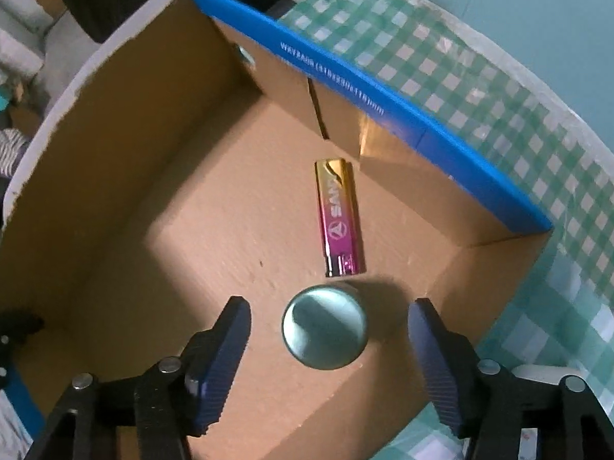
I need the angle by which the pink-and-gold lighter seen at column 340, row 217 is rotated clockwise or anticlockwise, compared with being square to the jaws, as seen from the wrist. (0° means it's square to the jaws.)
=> 7 deg anticlockwise
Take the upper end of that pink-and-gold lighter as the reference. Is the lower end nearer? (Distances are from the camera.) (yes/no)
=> yes
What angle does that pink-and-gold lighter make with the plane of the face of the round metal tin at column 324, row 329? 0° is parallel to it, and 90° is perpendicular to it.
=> 1 deg
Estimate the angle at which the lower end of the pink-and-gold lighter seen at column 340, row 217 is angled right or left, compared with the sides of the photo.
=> 7 deg right
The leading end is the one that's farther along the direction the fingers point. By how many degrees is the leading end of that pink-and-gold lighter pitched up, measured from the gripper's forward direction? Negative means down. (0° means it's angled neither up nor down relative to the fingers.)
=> 65
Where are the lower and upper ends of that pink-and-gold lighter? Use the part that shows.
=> column 347, row 276 and column 333, row 158
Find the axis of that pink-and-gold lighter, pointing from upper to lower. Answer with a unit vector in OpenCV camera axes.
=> x=0.09, y=0.98, z=-0.17
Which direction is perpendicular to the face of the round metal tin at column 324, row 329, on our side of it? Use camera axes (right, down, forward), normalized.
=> x=-0.17, y=-0.12, z=-0.98
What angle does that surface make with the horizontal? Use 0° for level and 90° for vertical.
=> 1 deg
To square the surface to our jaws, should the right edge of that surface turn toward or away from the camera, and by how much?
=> turn it 6 deg away from the camera
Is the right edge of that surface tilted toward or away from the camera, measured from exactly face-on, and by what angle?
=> 7 deg toward the camera
